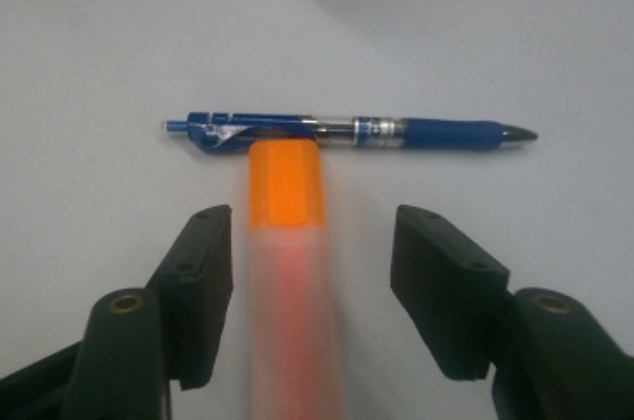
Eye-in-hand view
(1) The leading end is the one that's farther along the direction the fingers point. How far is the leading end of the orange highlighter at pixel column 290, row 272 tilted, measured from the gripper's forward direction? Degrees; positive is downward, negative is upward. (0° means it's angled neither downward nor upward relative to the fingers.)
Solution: -53
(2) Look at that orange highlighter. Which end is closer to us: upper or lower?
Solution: the lower end
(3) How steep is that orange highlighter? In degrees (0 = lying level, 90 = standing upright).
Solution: 5°
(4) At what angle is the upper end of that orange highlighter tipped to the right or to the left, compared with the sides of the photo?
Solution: 2° to the left
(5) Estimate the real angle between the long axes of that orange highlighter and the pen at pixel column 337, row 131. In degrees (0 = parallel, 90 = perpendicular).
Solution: 87°
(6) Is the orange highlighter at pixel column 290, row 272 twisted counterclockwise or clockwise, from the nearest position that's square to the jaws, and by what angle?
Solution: 1° counterclockwise
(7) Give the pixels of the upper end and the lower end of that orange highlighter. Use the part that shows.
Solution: column 286, row 139 and column 295, row 419
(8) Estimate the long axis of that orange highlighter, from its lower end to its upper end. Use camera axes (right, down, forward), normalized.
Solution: (-0.06, -0.94, 0.33)
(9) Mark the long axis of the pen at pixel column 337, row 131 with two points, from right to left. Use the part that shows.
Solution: column 536, row 137 and column 165, row 127
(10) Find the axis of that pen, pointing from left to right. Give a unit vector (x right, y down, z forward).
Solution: (0.99, 0.03, 0.11)
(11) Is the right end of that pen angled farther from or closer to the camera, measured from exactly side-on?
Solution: farther from the camera
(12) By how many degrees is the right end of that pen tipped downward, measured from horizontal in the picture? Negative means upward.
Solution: 2
